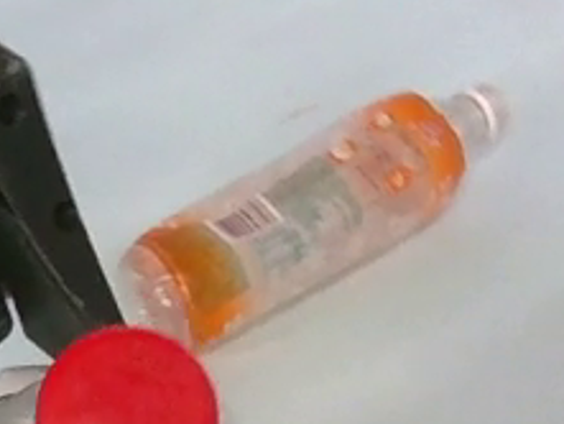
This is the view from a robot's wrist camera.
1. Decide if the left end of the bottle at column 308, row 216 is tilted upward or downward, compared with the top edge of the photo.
Down
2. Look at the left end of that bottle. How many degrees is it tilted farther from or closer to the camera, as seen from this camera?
Closer by 27°
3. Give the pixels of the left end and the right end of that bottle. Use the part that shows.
column 137, row 319 and column 502, row 100
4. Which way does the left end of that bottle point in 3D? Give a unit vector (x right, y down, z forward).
(-0.79, 0.45, -0.42)
